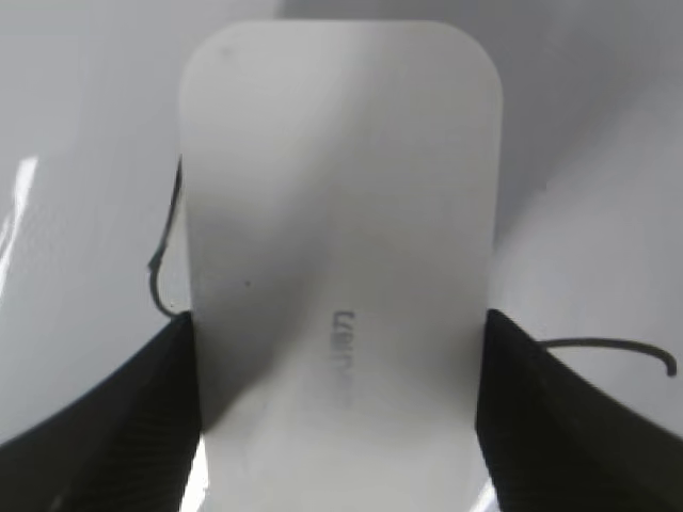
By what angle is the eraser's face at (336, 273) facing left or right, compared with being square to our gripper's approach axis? 0°
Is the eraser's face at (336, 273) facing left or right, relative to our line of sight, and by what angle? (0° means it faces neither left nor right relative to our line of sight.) 1° right
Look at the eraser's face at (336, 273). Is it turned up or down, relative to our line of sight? Down
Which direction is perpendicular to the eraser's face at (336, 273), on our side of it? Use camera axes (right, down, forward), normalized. x=0.03, y=0.23, z=-0.97
